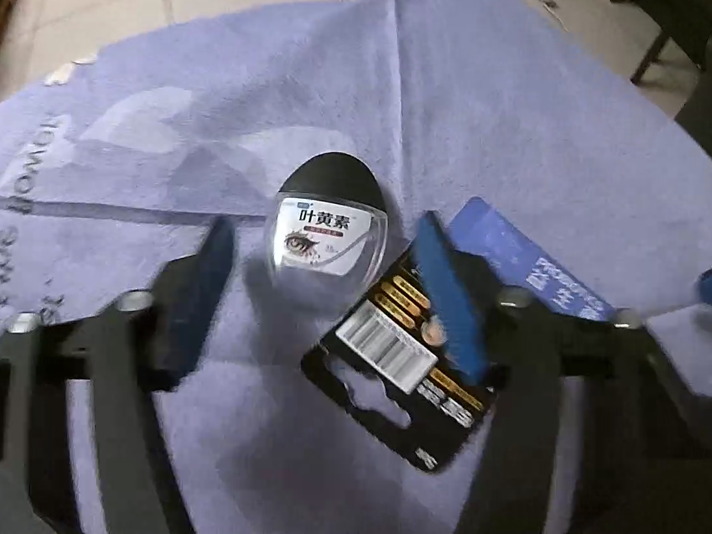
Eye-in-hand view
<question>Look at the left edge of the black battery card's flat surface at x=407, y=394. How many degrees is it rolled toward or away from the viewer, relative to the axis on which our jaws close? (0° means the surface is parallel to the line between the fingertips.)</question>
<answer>Away by 4°.</answer>
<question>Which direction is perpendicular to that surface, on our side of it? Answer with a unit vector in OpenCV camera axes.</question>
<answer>[0.02, -0.28, -0.96]</answer>
